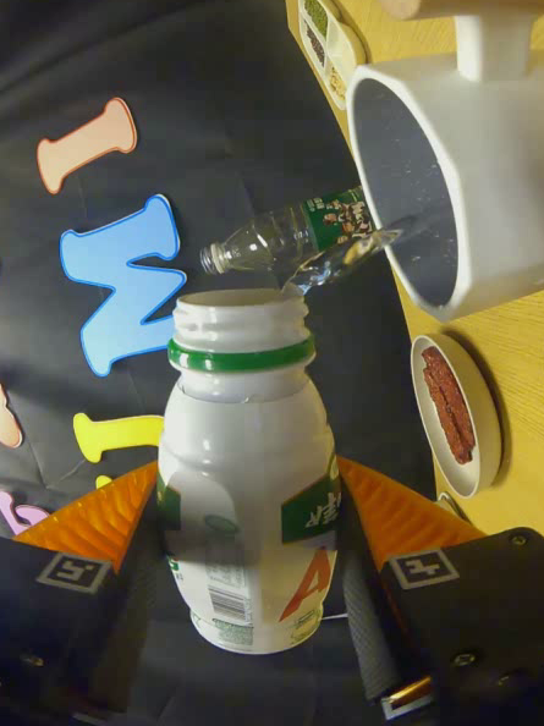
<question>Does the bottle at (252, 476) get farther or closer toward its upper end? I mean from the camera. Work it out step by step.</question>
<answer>Ends: upper (232, 289); lower (276, 652)
Axis, lower to upper (right, down, forward): [-0.08, -0.99, -0.15]
Result: Closer.</answer>
